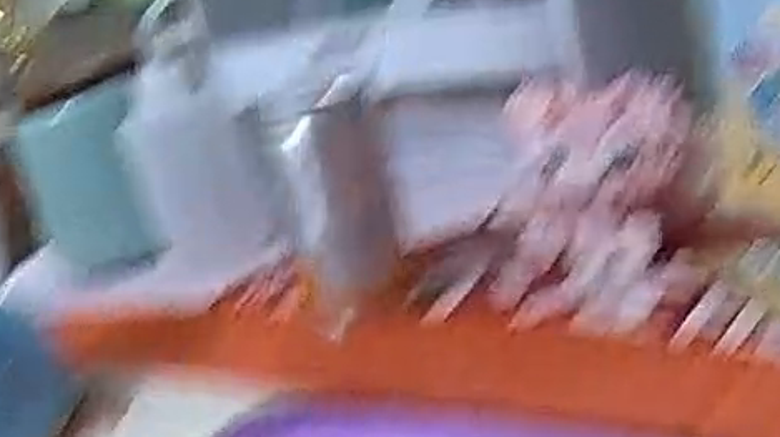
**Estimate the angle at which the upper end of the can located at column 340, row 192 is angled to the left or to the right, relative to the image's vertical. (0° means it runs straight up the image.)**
to the left by 13°

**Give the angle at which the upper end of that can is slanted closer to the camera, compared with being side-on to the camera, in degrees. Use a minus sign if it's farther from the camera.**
12

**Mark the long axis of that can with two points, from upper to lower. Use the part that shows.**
column 315, row 82 and column 366, row 304

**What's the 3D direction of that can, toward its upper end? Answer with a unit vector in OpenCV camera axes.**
[-0.20, -0.95, -0.23]

